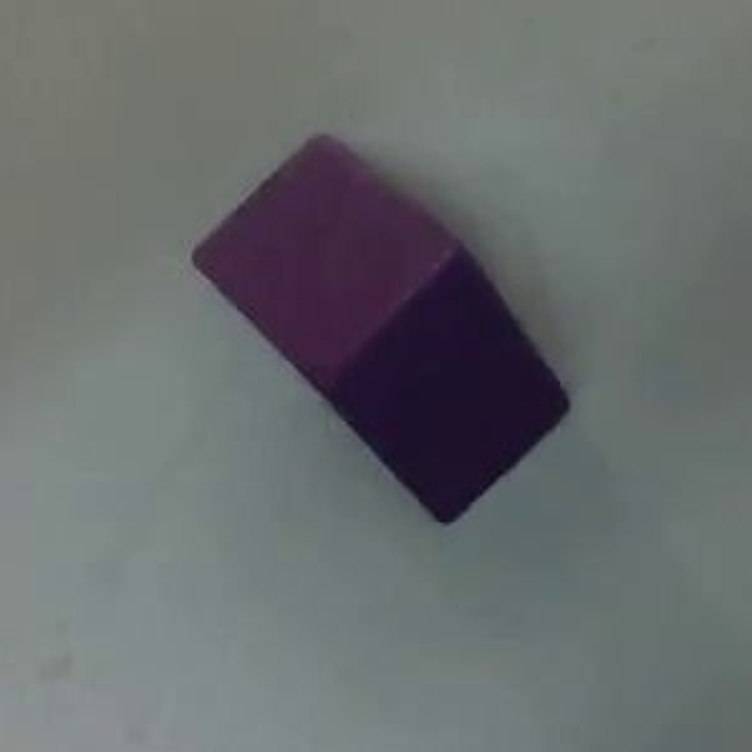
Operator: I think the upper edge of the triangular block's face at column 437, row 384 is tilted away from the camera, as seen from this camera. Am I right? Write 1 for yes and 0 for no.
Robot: 0
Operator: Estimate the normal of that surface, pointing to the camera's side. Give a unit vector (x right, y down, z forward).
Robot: [0.49, 0.55, -0.68]
